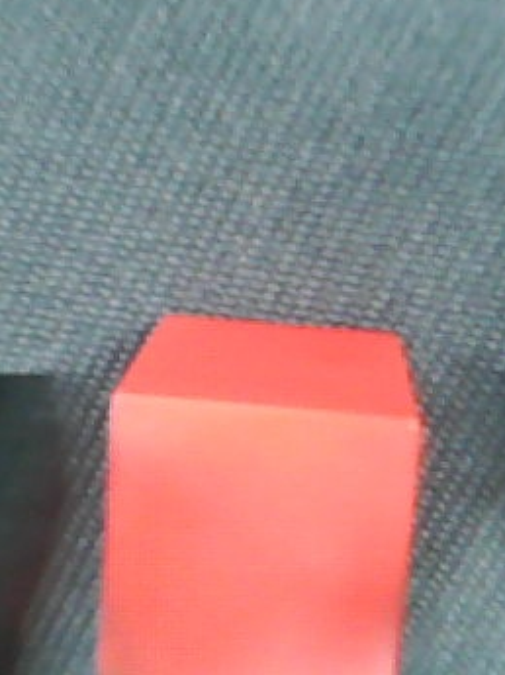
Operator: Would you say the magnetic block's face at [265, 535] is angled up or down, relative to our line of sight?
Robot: Down.
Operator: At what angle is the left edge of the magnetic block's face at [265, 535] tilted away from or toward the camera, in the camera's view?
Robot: Away by 3 degrees.
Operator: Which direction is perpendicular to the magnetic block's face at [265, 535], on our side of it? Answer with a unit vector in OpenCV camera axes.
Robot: x=-0.06, y=0.25, z=-0.97
